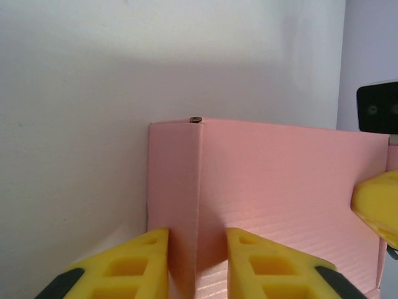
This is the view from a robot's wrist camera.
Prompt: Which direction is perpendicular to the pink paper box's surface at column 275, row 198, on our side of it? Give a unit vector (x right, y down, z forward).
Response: [0.53, 0.07, -0.84]

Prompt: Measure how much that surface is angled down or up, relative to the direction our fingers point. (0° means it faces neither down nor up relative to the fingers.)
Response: up by 21 degrees

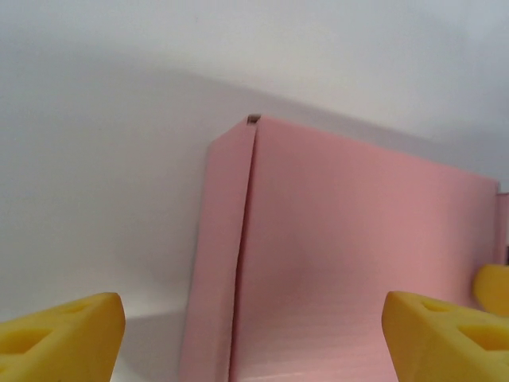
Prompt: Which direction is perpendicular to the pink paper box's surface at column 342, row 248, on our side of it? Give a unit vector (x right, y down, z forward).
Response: [0.43, -0.04, -0.90]

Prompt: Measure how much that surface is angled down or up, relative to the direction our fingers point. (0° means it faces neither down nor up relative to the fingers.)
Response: up by 28 degrees

